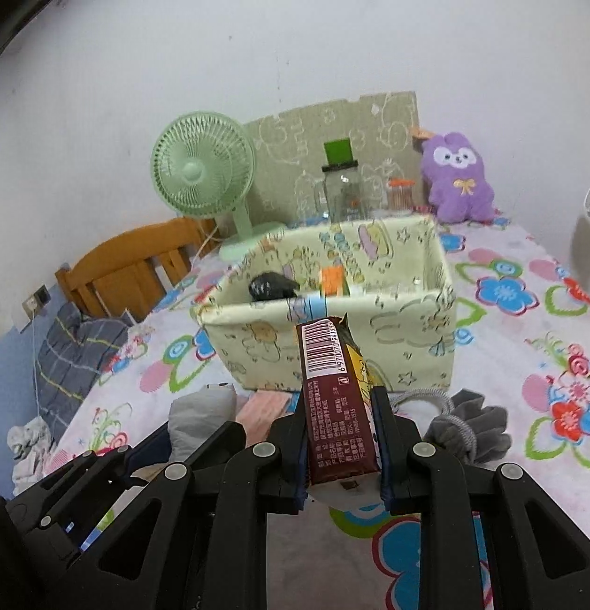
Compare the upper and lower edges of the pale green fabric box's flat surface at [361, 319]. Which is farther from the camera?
the lower edge
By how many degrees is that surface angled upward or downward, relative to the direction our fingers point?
24 deg downward
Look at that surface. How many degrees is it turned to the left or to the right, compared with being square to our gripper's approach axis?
9 deg to the left
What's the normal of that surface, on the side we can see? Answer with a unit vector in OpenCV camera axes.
x=-0.27, y=0.58, z=-0.77
